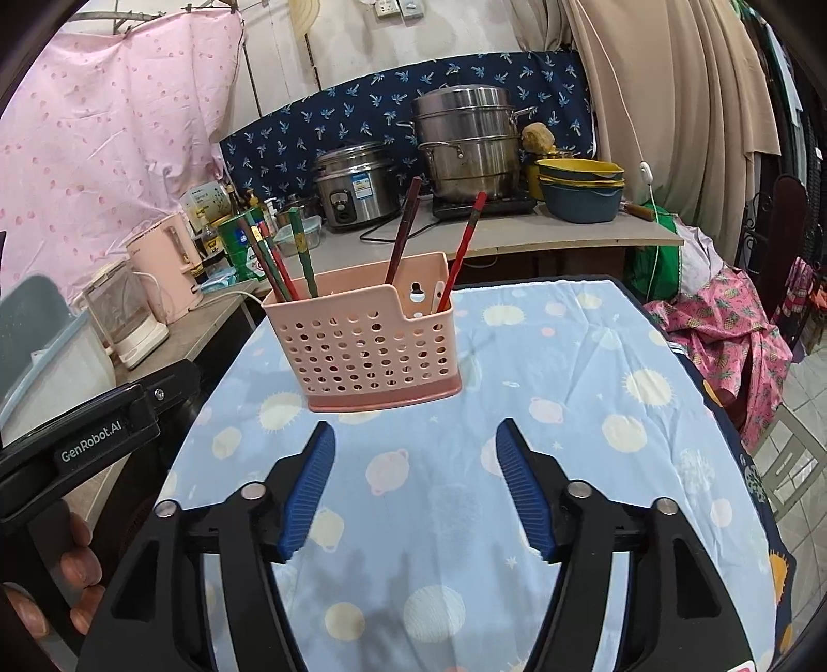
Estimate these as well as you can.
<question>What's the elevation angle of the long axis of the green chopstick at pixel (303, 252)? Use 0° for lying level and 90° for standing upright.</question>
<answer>68°</answer>
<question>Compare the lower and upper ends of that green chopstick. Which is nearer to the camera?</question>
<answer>the upper end</answer>
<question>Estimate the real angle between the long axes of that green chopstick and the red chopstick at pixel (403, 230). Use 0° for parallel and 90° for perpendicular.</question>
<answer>24°</answer>
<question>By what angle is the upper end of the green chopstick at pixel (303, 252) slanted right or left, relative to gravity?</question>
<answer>4° right</answer>
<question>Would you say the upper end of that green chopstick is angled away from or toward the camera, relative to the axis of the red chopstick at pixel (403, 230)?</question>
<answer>toward the camera</answer>
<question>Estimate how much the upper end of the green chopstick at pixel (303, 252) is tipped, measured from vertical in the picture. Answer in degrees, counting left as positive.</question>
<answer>14</answer>
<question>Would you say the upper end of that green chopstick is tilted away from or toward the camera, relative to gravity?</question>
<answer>toward the camera</answer>
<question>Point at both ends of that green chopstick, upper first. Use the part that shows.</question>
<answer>(292, 207) and (315, 298)</answer>
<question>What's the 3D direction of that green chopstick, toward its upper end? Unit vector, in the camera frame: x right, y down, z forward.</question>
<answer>x=0.04, y=-0.58, z=-0.81</answer>
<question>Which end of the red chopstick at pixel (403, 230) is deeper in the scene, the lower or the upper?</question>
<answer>the lower end</answer>
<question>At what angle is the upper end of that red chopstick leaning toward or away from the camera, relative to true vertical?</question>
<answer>0°</answer>
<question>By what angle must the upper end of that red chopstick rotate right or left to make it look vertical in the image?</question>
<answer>turn it 16° left</answer>
